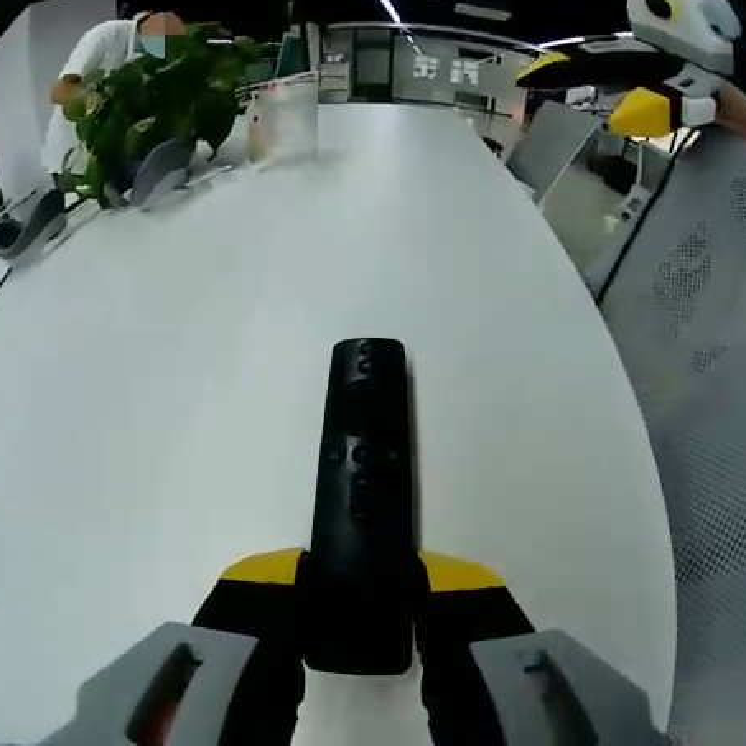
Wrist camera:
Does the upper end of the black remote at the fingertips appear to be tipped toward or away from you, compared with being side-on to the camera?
Away.

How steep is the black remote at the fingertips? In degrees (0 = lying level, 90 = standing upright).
1°.

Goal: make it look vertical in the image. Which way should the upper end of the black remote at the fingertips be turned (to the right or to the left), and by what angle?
Turn it 1° left.

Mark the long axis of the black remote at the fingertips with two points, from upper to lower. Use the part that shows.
366,338 and 360,673

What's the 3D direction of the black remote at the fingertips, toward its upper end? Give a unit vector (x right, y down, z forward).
(0.00, -0.78, 0.63)

